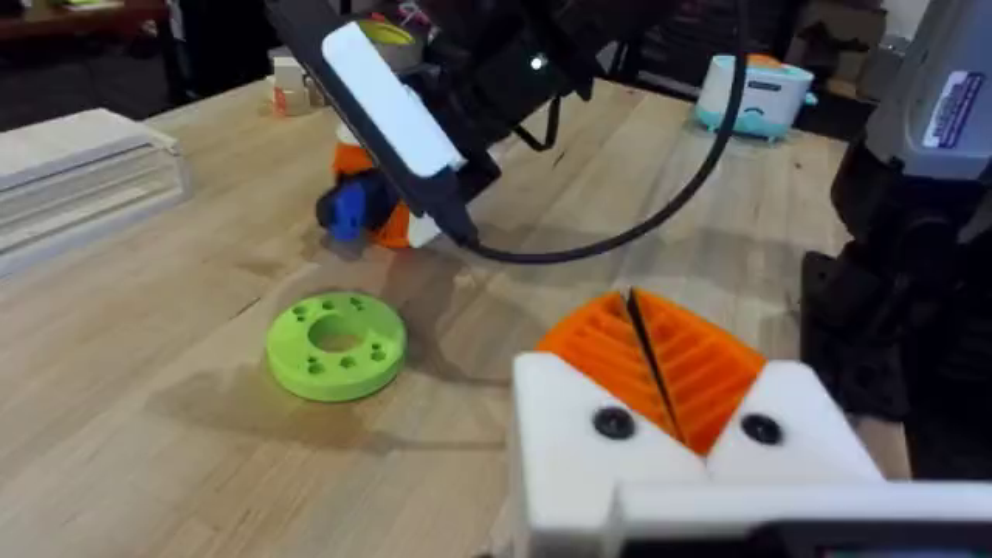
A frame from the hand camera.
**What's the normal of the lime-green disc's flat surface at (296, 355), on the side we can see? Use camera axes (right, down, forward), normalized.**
[0.14, -0.79, -0.60]

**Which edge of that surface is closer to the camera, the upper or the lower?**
Lower

